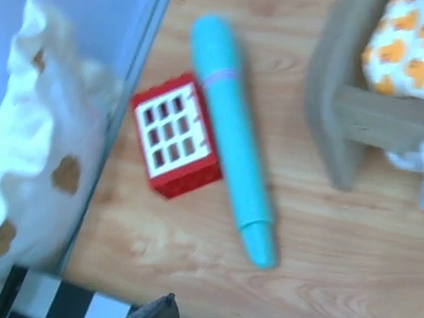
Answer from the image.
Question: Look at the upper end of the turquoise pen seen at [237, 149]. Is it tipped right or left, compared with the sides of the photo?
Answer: left

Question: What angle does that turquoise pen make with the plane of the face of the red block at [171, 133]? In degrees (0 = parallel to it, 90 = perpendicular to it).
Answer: 4°

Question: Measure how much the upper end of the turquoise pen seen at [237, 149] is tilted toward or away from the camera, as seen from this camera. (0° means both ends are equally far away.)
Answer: 28° away

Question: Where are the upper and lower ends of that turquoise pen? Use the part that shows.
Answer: [204, 16] and [265, 268]

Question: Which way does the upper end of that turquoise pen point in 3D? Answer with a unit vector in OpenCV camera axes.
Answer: (-0.19, -0.88, 0.43)

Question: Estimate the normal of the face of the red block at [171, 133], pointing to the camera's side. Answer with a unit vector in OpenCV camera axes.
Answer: (-0.36, -0.41, -0.84)

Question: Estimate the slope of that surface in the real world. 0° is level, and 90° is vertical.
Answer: 1°

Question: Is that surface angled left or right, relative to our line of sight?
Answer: left

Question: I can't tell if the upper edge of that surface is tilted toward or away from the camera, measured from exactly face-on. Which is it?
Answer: away

